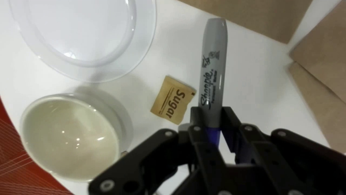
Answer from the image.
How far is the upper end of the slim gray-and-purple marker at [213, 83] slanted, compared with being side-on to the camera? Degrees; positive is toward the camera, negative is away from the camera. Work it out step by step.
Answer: Ends: upper [215, 18]; lower [210, 145]
Axis, lower to upper (right, down, forward): x=0.01, y=-0.99, z=-0.17
Result: 6
